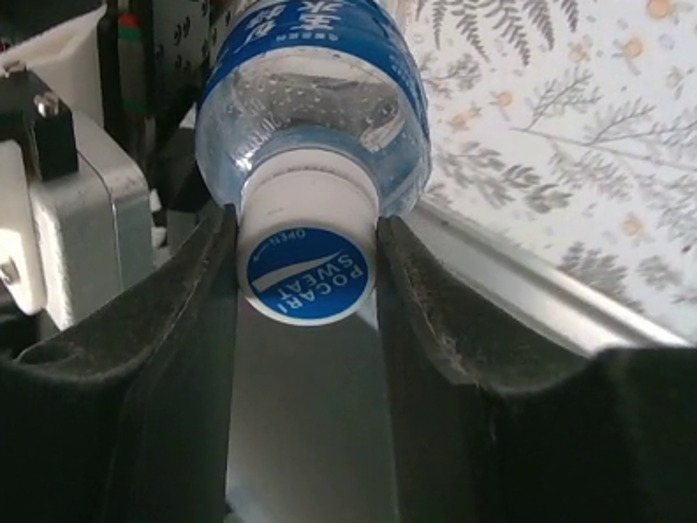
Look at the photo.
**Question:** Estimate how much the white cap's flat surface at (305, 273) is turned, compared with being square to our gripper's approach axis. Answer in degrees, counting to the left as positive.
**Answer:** -4

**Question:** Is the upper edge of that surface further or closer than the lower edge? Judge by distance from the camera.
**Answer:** closer

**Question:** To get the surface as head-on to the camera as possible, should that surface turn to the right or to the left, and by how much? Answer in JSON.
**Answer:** {"turn": "left", "degrees": 3}

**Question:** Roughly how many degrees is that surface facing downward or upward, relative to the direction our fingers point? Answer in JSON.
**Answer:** {"direction": "up", "degrees": 28}

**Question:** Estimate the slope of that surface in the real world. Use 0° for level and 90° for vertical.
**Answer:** 57 degrees

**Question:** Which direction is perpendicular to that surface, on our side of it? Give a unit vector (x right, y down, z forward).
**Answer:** x=0.09, y=0.53, z=-0.84

